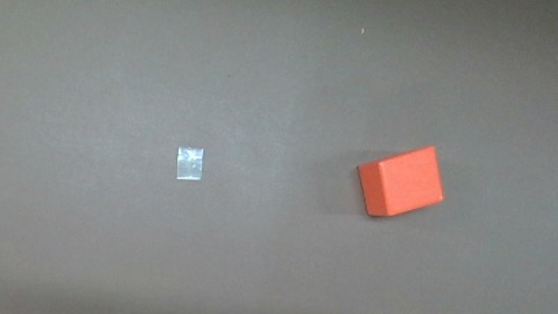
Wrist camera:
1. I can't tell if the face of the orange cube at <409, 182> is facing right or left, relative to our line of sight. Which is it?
right
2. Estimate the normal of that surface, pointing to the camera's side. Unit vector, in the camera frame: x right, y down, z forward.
x=0.24, y=-0.03, z=-0.97
